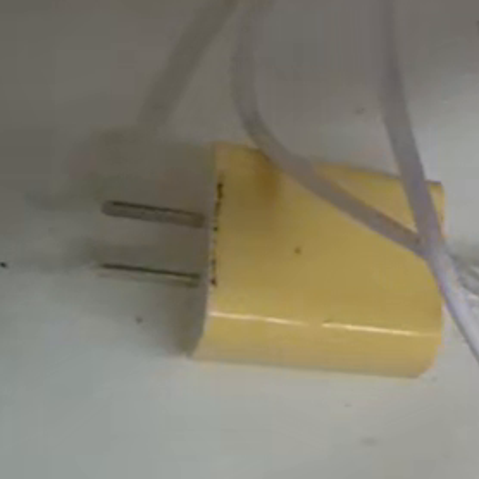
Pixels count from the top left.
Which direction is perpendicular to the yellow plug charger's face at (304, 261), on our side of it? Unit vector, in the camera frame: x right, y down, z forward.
x=0.16, y=-0.27, z=-0.95
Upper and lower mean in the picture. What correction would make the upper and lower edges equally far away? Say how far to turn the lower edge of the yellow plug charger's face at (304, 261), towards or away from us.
turn it 15 deg away from us
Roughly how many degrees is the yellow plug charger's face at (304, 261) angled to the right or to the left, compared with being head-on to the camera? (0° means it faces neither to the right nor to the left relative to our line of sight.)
12 deg right
